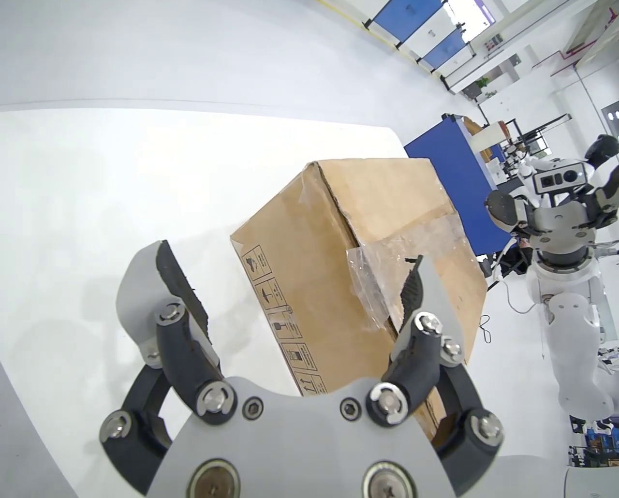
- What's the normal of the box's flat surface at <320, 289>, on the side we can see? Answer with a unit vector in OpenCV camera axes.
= (-0.65, 0.29, -0.71)
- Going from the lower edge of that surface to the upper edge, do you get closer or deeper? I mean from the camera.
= closer
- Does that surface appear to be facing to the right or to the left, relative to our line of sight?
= to the left
